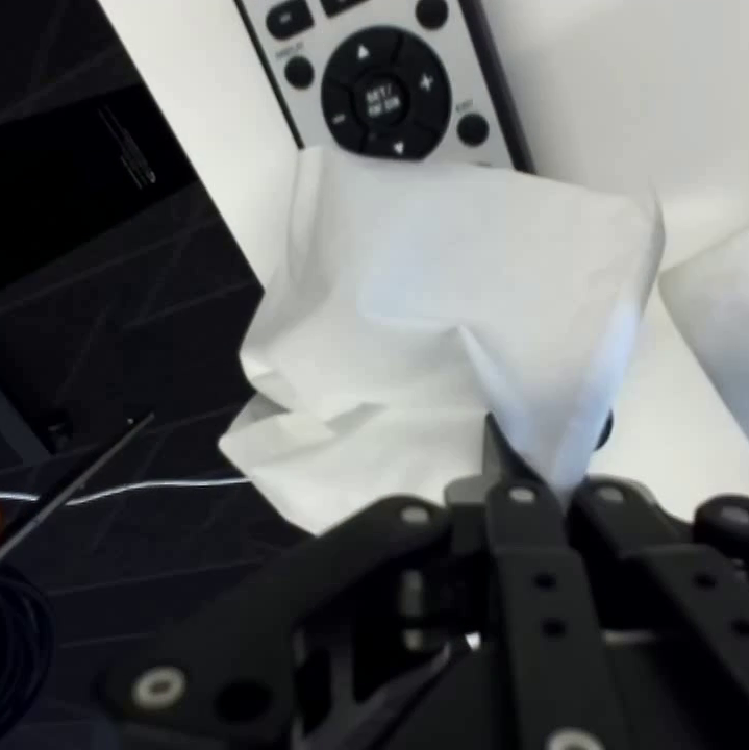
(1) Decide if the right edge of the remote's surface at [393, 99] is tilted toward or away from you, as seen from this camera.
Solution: toward me
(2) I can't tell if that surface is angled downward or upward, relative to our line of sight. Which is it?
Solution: downward
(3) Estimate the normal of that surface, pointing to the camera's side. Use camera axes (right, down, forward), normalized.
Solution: (-0.25, 0.49, -0.84)
